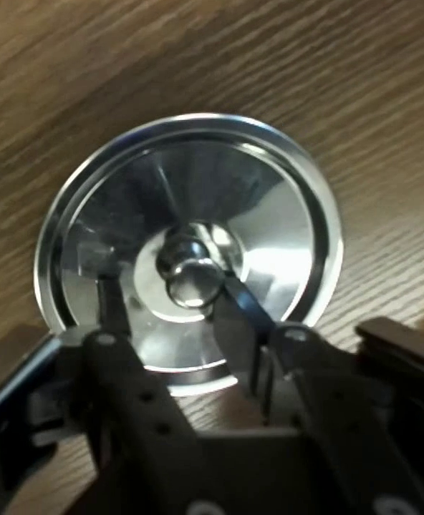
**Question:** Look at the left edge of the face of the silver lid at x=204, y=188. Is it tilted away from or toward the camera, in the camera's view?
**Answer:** Toward

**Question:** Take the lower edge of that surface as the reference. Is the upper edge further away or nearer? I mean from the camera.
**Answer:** Nearer

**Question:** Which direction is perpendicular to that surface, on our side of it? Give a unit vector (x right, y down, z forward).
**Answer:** x=0.26, y=0.42, z=-0.87

